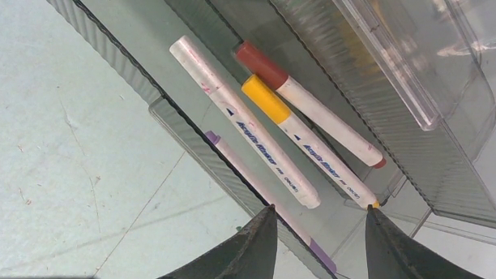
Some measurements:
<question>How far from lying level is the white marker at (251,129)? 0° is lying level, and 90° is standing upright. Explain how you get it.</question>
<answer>Ends: upper (176,41); lower (317,206)
Axis, lower to upper (right, down, forward): [-0.64, -0.75, -0.16]
Up: [0.32, -0.02, -0.95]
Result: 3 degrees</answer>
